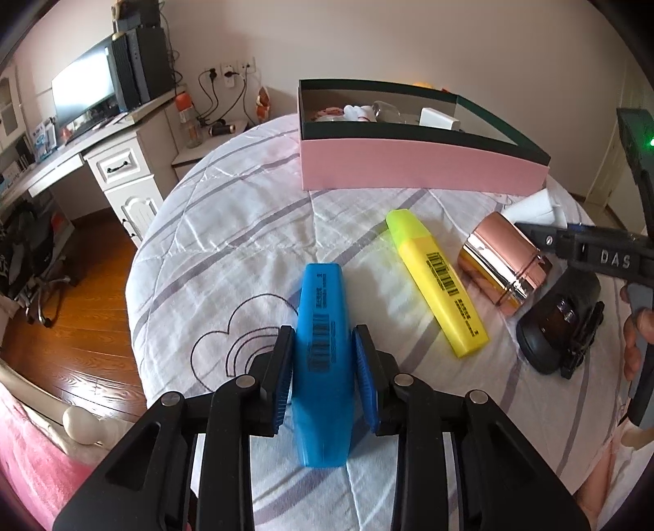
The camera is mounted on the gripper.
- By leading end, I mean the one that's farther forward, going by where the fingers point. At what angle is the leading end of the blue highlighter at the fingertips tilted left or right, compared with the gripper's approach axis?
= right by 2°
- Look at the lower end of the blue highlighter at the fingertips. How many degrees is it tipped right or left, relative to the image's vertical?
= left by 1°
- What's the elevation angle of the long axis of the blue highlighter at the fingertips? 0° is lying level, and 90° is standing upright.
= 1°
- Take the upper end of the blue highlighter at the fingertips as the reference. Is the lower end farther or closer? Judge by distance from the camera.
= closer
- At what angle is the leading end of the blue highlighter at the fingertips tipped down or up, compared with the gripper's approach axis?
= up by 34°
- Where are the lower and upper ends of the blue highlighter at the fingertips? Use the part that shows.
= (x=320, y=467) and (x=324, y=263)
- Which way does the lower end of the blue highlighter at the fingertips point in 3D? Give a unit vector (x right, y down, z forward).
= x=0.00, y=0.75, z=-0.66
